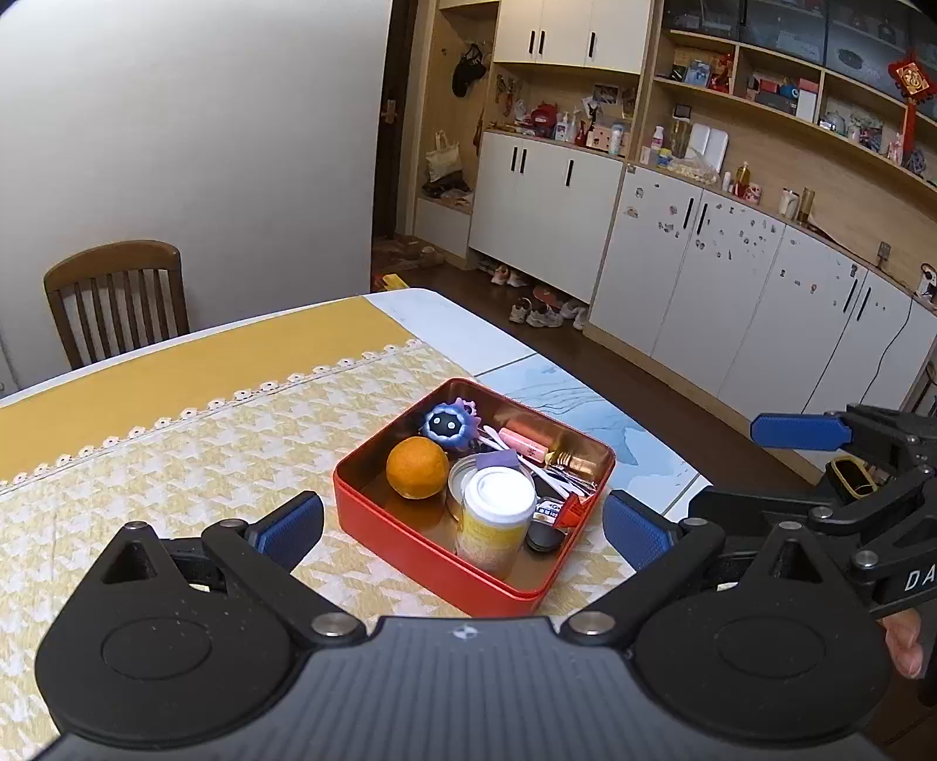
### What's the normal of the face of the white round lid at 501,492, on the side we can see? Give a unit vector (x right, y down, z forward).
x=0.13, y=-0.82, z=-0.56

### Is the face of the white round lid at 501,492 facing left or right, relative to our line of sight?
right

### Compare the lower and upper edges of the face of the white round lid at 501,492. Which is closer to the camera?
the lower edge

